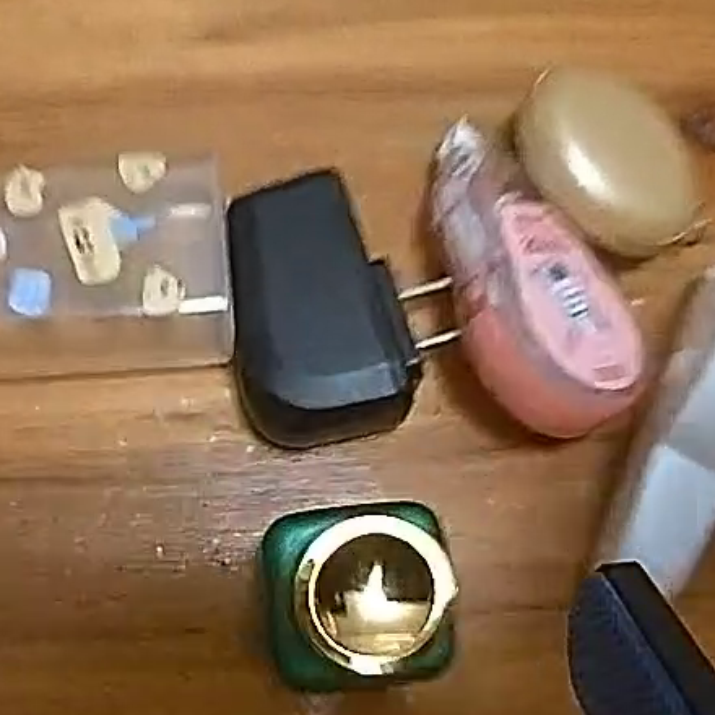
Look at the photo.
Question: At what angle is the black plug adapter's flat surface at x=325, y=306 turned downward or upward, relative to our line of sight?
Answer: upward by 20 degrees

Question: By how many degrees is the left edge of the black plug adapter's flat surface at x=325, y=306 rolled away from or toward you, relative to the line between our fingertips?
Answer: away from me by 2 degrees

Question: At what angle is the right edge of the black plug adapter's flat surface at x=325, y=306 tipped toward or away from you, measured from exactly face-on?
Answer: away from me by 4 degrees

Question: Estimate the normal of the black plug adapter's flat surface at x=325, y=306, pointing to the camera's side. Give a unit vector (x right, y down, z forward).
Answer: (0.10, -0.29, -0.95)

